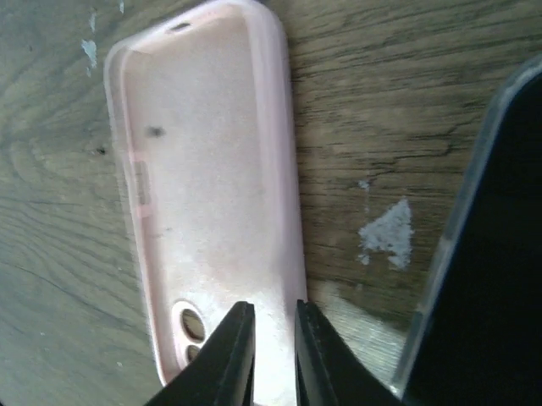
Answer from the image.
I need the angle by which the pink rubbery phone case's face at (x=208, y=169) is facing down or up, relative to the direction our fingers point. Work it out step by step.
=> Normal (right, down, forward): x=-0.57, y=0.16, z=-0.81
Fingers: x=0.01, y=-0.42, z=0.91
Result: 14° up.
